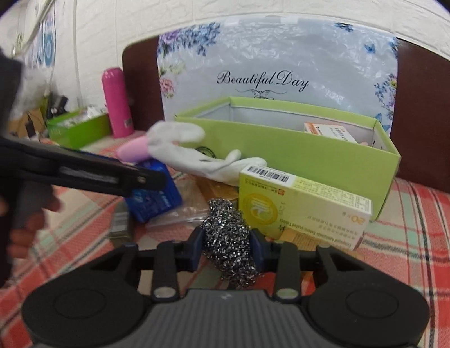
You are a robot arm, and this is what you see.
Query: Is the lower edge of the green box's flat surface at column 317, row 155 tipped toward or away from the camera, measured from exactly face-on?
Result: Away.
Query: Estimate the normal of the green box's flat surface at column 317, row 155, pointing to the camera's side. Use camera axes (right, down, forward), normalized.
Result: (-0.48, 0.47, -0.74)
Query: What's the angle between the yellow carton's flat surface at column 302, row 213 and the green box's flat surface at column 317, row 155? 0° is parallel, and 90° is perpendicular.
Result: 5°.
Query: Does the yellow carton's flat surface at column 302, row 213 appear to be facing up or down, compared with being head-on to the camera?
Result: Down.
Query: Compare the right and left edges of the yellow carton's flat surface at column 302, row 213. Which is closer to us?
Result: Right.
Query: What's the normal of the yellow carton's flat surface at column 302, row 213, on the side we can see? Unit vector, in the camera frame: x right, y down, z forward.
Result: (-0.55, 0.41, -0.72)
